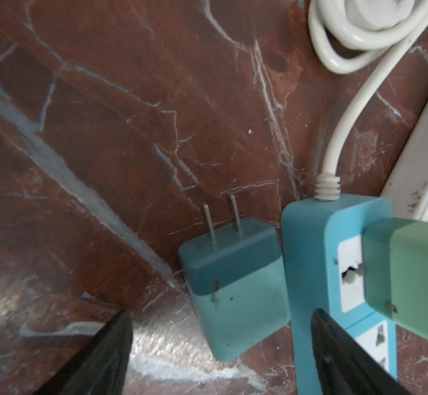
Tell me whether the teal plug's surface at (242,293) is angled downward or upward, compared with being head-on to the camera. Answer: Down.
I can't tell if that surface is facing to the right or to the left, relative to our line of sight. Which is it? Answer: Right.
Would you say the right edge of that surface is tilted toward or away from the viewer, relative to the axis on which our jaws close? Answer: Away.
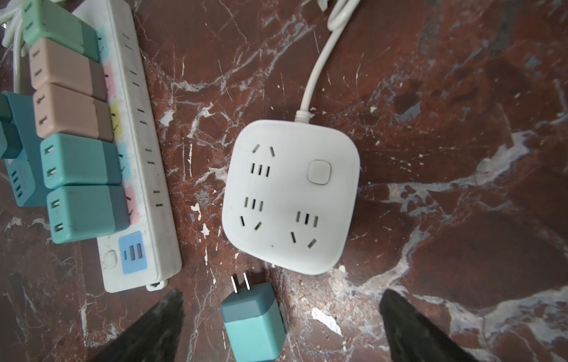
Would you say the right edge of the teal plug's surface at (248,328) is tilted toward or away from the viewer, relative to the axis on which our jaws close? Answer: Toward.
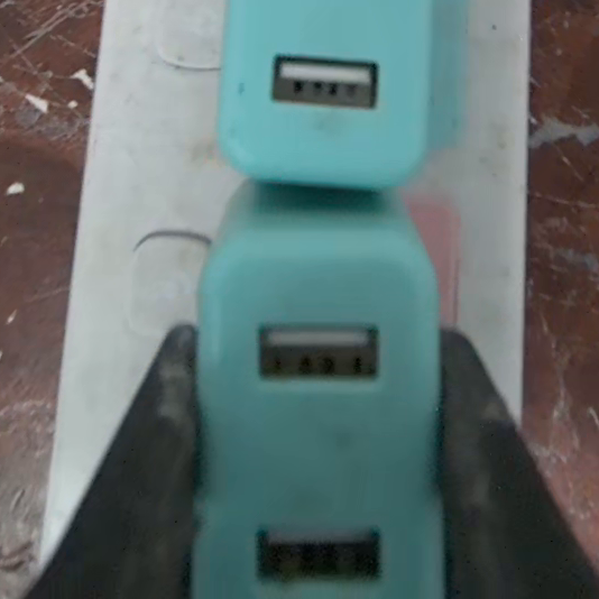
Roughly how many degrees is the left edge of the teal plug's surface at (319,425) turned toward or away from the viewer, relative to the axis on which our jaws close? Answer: 1° away.
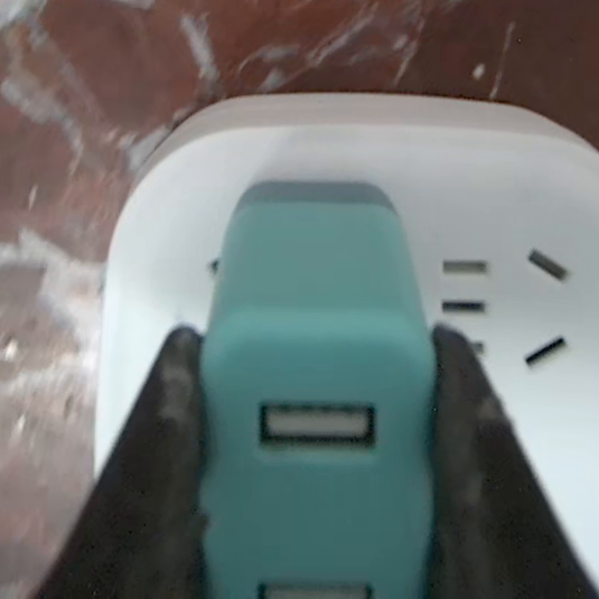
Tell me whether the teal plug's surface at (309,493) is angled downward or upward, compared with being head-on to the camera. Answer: Down.
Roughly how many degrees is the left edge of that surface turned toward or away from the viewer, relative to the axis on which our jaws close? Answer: 0°.
